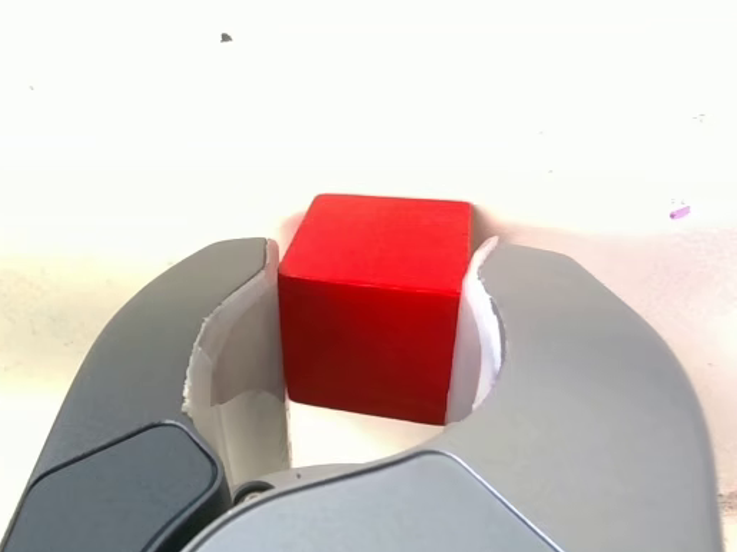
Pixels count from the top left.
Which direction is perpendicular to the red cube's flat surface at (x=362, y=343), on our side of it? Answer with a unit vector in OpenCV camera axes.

[-0.14, 0.45, -0.88]

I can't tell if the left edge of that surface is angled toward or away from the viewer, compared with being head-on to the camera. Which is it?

Away from the viewer.

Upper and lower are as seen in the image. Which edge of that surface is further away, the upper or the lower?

The lower edge.

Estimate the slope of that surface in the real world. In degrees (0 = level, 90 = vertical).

7 degrees.

